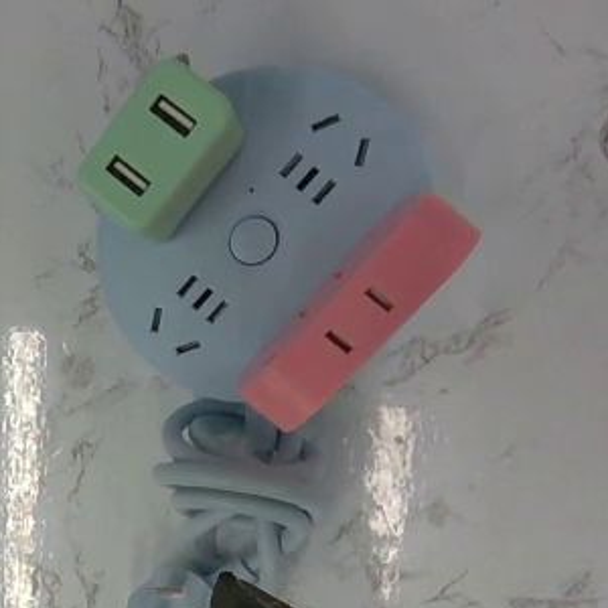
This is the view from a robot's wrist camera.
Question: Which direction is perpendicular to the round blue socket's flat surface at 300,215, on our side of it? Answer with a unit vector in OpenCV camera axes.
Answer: x=-0.01, y=-0.03, z=-1.00

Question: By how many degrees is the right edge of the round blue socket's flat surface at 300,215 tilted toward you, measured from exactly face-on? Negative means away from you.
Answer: 1

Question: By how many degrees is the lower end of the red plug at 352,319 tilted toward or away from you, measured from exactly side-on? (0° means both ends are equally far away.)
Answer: toward by 2°

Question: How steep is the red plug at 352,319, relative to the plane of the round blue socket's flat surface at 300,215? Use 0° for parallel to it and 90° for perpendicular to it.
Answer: 0°

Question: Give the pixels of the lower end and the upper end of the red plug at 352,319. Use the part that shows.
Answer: 260,414 and 457,211

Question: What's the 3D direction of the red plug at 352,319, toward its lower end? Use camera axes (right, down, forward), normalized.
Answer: x=-0.67, y=0.75, z=-0.01

